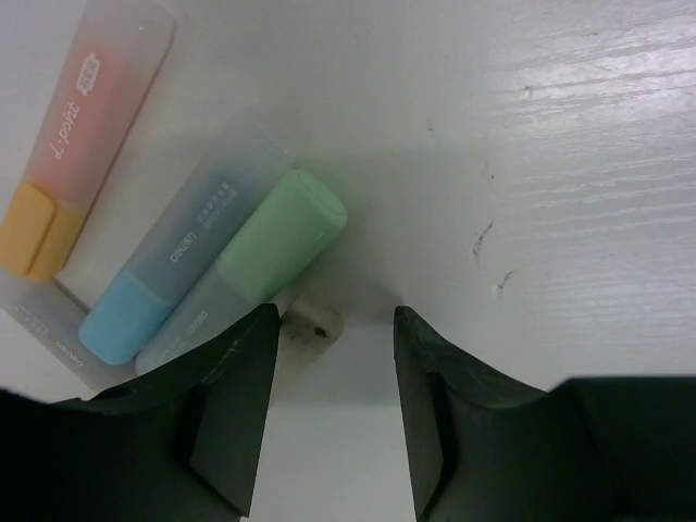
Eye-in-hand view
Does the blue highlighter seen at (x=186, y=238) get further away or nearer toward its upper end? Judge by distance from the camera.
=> nearer
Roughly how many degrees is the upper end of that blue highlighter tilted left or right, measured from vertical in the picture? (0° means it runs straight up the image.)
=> right by 36 degrees
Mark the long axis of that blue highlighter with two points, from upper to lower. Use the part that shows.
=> (x=268, y=129) and (x=98, y=358)
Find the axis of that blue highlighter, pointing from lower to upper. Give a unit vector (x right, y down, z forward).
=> x=0.65, y=-0.67, z=-0.36
